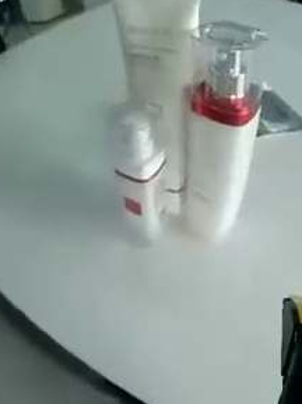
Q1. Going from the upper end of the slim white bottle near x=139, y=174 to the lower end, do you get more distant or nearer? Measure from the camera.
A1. More distant.

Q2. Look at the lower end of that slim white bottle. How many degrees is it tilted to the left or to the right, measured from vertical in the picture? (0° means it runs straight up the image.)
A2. 6 deg right.

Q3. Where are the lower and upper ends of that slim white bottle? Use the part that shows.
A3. x=145, y=244 and x=131, y=105

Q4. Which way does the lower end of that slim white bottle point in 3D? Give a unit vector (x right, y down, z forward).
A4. (0.05, 0.69, 0.72)

